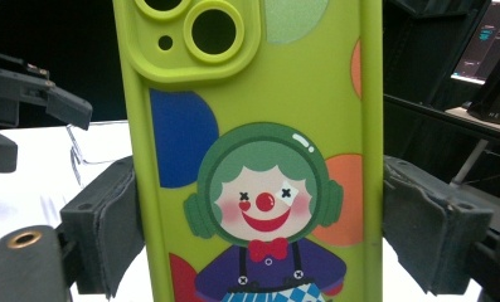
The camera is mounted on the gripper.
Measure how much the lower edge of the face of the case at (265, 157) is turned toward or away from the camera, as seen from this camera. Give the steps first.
Normal (right, down, forward): x=0.04, y=0.18, z=-0.98
Result: 12° away from the camera
